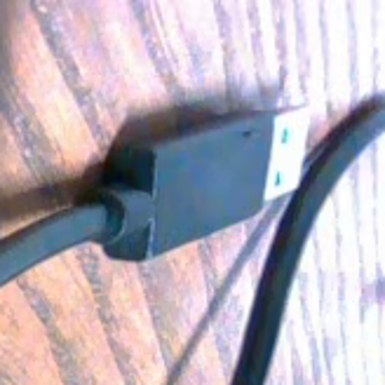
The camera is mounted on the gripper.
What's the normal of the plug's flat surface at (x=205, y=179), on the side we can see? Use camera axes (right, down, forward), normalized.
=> x=0.88, y=0.20, z=-0.43
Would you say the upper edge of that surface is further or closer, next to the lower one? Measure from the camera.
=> Closer
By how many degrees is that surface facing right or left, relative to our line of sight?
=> 65 degrees right
